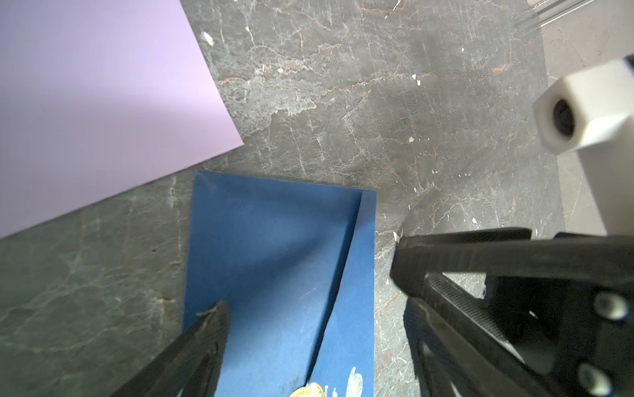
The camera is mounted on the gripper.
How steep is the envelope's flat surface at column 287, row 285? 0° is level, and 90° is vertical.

0 deg

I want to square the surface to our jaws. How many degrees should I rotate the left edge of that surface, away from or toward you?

turn it away from me by 33 deg

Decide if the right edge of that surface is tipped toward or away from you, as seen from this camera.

away

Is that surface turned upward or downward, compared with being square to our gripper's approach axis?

up

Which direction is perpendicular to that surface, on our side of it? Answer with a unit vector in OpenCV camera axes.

[0.54, -0.04, -0.84]

